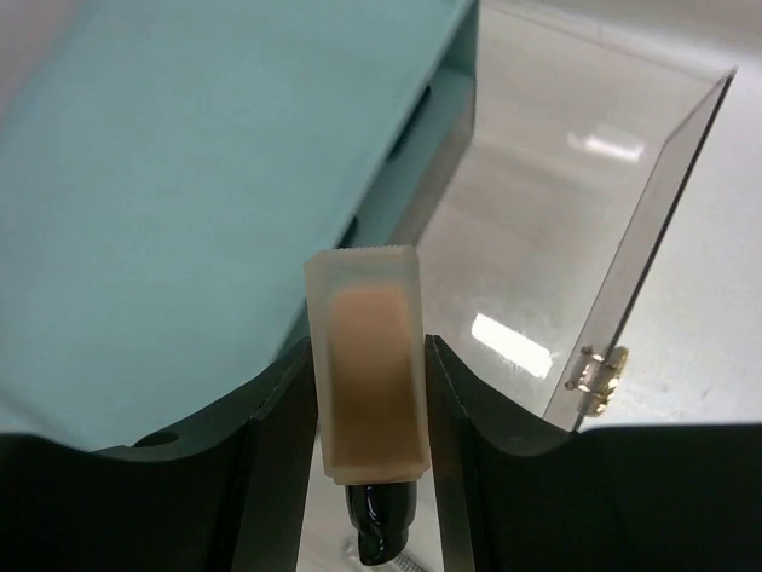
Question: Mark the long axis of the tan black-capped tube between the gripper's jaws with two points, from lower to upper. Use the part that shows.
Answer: column 377, row 484 and column 364, row 247

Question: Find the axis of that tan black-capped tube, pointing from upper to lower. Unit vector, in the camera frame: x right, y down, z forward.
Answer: [0.05, 1.00, 0.02]

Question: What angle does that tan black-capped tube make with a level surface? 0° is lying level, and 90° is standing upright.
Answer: 15°

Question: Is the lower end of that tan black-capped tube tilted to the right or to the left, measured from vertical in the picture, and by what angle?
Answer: 3° right

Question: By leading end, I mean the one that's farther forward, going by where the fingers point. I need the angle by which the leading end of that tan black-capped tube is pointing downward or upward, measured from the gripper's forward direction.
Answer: 41° up

